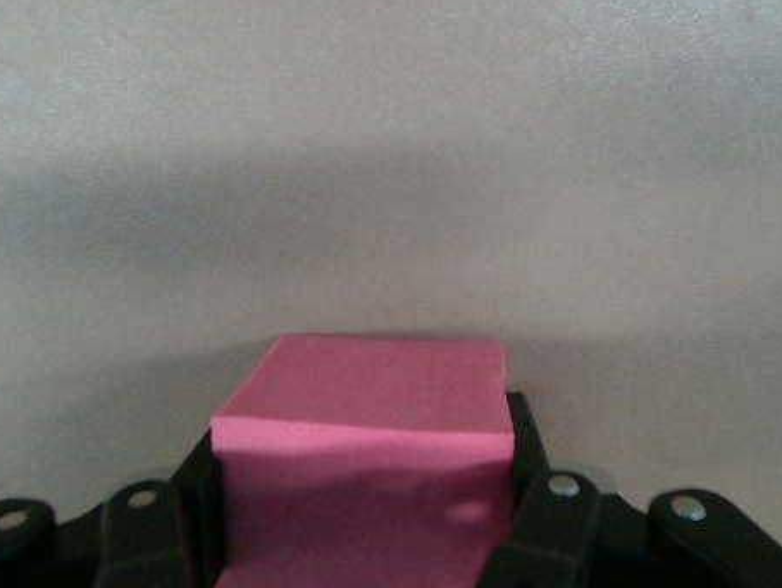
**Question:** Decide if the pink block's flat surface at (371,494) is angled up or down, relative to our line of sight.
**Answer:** down

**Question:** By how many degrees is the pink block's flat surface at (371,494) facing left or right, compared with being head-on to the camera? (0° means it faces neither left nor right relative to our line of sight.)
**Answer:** 7 degrees left

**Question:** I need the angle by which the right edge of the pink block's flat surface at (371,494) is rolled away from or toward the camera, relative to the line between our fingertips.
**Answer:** 3 degrees toward the camera

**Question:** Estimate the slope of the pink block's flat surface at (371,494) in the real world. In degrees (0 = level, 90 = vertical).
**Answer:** 1 degree

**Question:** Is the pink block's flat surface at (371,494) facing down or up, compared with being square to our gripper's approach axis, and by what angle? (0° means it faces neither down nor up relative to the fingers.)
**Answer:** 1 degree down

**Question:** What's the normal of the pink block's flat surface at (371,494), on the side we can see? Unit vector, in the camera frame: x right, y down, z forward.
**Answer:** (-0.08, 0.29, -0.95)

